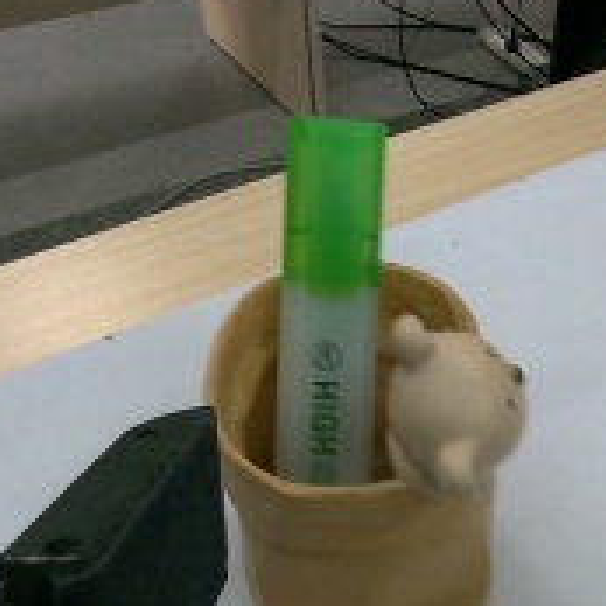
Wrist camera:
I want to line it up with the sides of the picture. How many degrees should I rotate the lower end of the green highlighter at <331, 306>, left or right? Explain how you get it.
Ends: lower <318, 482>; upper <344, 120>
Result: turn it right by 4°
